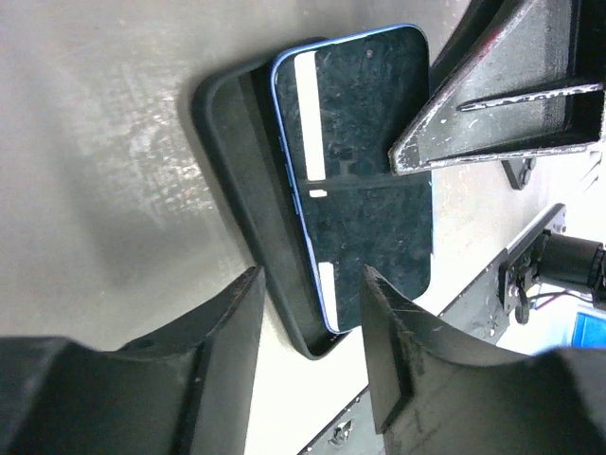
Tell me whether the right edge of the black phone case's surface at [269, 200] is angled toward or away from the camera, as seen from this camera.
away from the camera
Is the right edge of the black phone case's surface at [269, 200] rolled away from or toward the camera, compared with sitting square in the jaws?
away from the camera
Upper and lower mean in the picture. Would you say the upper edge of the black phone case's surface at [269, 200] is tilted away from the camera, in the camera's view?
nope
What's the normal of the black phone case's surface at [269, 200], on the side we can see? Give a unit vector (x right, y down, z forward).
(0.66, 0.18, -0.73)
